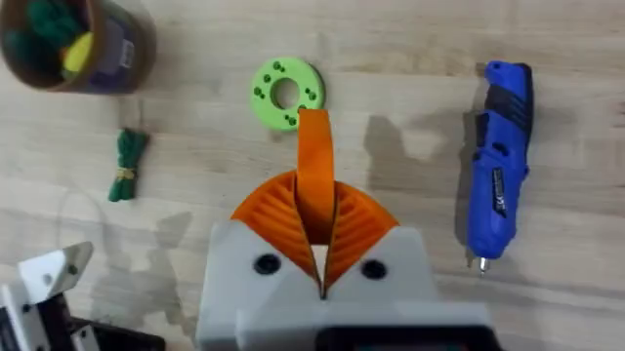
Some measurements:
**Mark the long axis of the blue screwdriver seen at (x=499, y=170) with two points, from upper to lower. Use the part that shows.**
(x=515, y=61) and (x=482, y=274)

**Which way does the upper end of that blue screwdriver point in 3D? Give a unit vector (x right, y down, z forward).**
(0.14, -0.99, -0.04)

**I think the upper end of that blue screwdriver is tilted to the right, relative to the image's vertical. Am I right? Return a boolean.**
True

